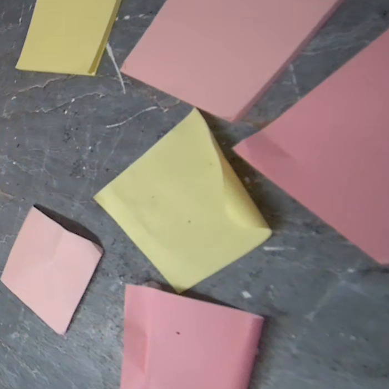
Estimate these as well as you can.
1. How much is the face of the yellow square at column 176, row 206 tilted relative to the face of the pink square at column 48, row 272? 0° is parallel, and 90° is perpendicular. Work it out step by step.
Normal (right, down, forward): [-0.37, -0.07, -0.93]
Other normal: [-0.43, -0.07, -0.90]
Result: 4 degrees
